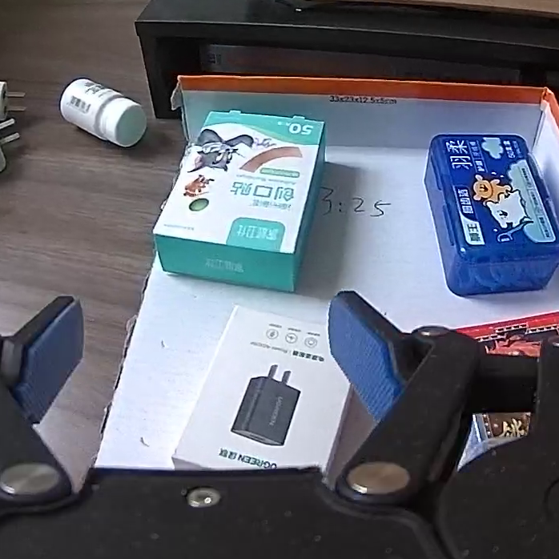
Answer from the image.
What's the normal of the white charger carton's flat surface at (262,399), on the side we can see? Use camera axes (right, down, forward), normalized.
[-0.03, -0.60, -0.80]
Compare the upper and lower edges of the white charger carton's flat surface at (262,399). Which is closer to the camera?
Lower
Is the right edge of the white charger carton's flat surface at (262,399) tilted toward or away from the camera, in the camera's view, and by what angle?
3° toward
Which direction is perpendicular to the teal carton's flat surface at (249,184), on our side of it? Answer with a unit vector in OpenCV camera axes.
[-0.03, -0.60, -0.80]
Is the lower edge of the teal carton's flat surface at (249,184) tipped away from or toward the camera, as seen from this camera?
Toward
